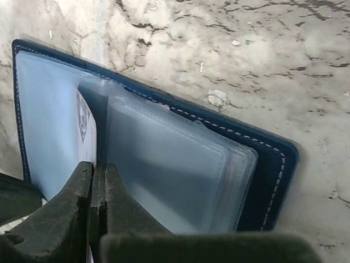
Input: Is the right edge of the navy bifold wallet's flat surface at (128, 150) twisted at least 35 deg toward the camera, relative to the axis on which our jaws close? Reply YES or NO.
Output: YES
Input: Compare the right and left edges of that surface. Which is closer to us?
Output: The right edge.
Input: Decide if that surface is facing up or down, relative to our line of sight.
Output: Down.
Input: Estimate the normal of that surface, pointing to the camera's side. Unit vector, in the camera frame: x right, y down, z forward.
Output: [-0.61, 0.27, -0.74]
